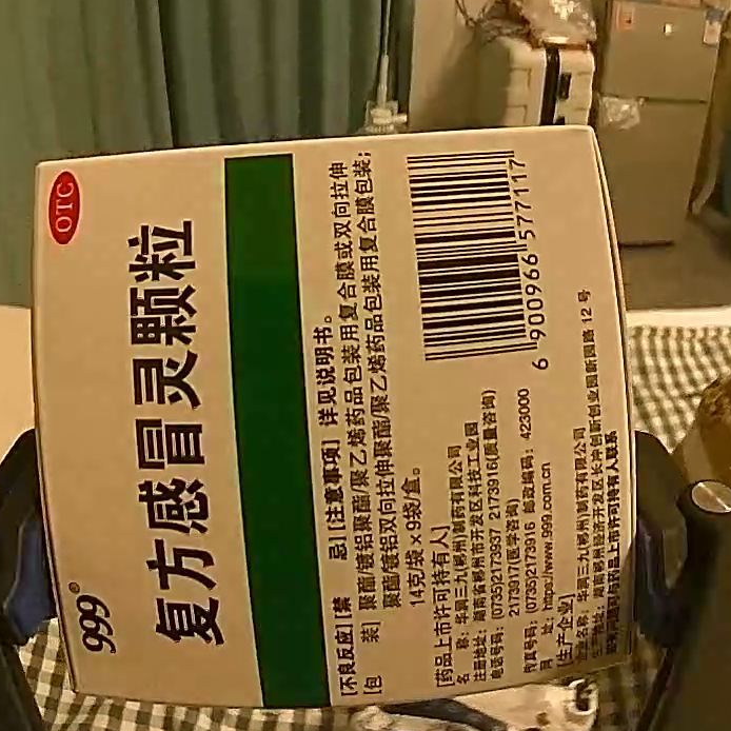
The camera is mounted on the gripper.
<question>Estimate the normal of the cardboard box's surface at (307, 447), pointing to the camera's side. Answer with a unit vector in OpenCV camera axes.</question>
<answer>(-0.03, 0.12, -0.99)</answer>
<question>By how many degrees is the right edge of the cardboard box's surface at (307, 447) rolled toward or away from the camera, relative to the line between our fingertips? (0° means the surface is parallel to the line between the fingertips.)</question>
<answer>5 degrees toward the camera</answer>
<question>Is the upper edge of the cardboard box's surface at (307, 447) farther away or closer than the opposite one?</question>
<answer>closer</answer>
